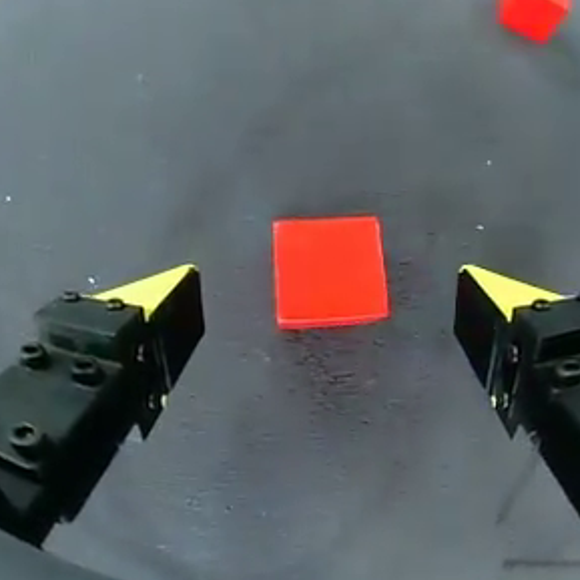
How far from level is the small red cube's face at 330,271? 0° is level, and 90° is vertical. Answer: 1°
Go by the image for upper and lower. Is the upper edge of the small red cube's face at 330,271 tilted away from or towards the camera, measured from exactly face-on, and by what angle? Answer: away by 8°
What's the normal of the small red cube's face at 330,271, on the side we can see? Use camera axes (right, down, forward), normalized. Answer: x=0.04, y=-0.10, z=-0.99
